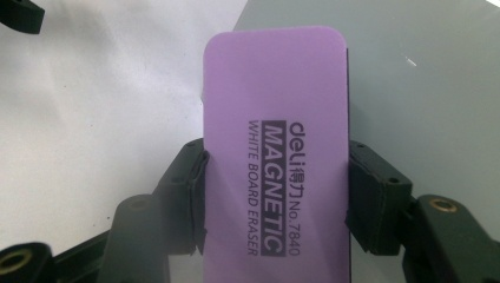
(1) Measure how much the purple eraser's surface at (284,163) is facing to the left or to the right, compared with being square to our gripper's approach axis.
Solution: Left by 9 degrees
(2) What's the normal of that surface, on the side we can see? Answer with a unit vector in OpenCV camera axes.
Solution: x=-0.14, y=-0.02, z=-0.99
